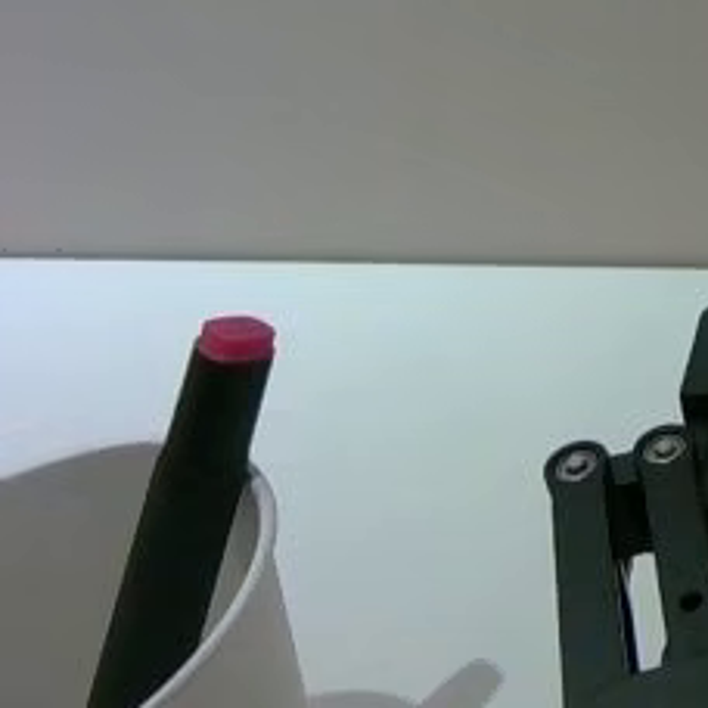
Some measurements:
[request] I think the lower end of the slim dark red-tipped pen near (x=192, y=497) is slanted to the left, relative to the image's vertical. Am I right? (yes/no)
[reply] yes
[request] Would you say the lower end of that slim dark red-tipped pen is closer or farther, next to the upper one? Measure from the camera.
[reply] farther
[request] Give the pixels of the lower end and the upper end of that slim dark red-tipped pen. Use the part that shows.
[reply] (x=128, y=706) and (x=245, y=316)
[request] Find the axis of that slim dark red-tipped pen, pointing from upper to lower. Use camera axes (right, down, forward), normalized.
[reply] (-0.19, 0.94, 0.29)
